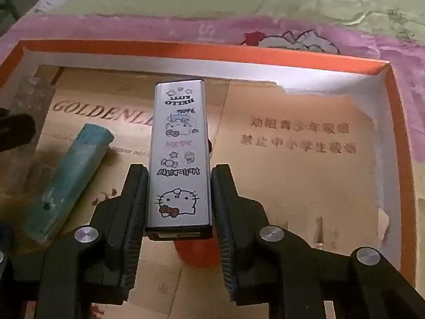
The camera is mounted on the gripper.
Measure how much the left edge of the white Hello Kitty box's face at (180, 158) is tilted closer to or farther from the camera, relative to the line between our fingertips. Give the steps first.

Normal (right, down, forward): (-0.05, -0.52, -0.85)
Line between the fingertips: (1.00, -0.01, 0.10)
Result: Farther by 8 degrees

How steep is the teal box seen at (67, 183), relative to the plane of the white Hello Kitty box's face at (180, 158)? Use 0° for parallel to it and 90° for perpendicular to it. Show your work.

Ends: upper (101, 124); lower (34, 241)
Axis, lower to upper (right, down, forward): (0.35, -0.86, 0.37)
Other normal: (-0.05, -0.52, -0.85)
Result: 6 degrees

